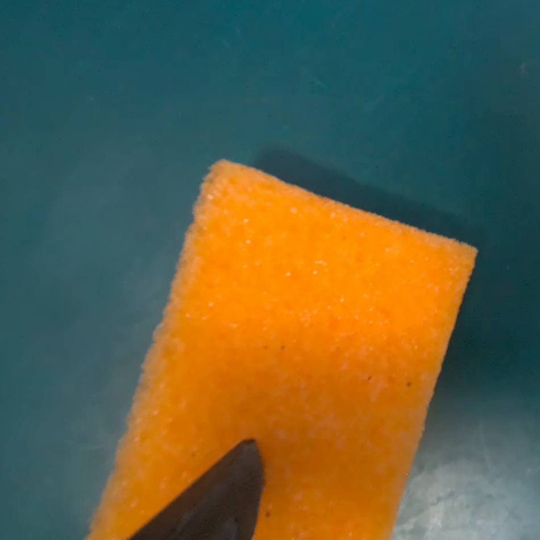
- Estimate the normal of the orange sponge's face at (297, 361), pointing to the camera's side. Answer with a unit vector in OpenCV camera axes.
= x=-0.31, y=0.06, z=-0.95
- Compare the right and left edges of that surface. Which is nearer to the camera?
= The right edge
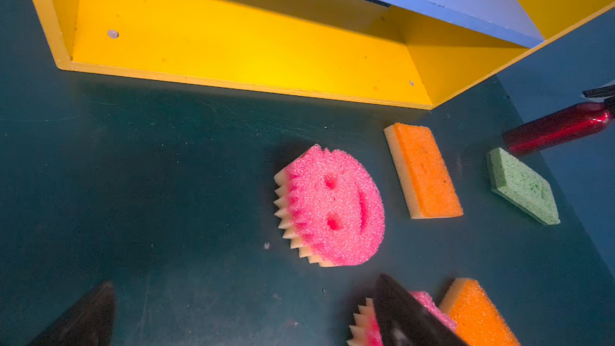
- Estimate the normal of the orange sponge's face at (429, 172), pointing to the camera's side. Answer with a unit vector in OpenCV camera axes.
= x=0.55, y=-0.29, z=-0.78
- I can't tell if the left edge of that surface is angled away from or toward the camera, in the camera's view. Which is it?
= Toward the camera
